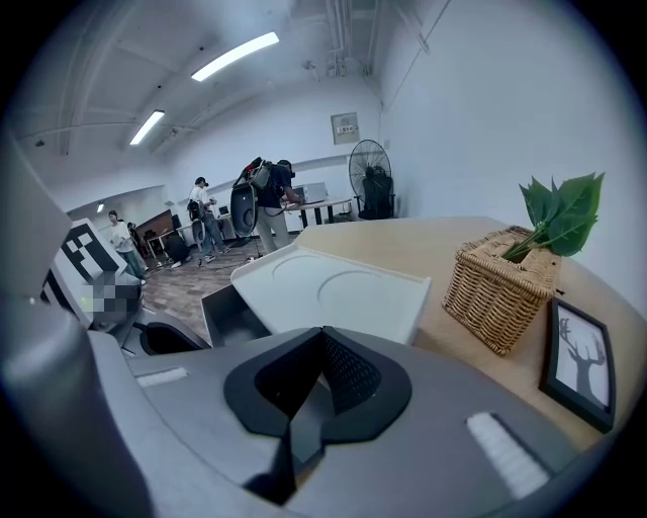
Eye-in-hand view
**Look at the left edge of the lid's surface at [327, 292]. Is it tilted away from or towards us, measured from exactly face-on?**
Away

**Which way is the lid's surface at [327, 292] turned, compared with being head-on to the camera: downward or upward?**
Up

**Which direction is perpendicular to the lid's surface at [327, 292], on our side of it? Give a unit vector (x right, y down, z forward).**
[-0.16, -0.88, -0.45]

